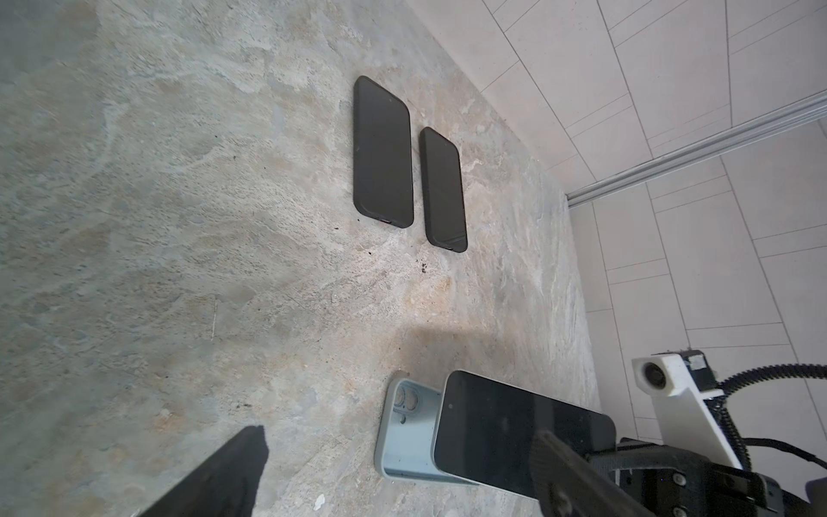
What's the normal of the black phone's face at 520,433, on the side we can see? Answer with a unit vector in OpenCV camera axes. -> x=0.15, y=-0.31, z=-0.94
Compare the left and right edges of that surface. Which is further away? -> Right
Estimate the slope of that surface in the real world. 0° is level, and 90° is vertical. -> 36°
